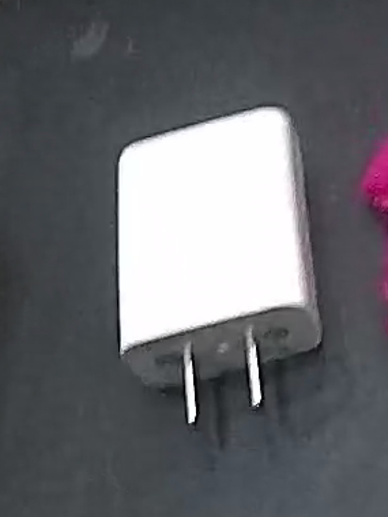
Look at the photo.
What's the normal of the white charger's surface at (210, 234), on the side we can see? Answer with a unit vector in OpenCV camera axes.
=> x=-0.30, y=-0.51, z=-0.81
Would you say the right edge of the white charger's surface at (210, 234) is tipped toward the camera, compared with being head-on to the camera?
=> yes
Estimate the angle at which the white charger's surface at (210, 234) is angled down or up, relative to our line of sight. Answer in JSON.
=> {"direction": "up", "degrees": 34}
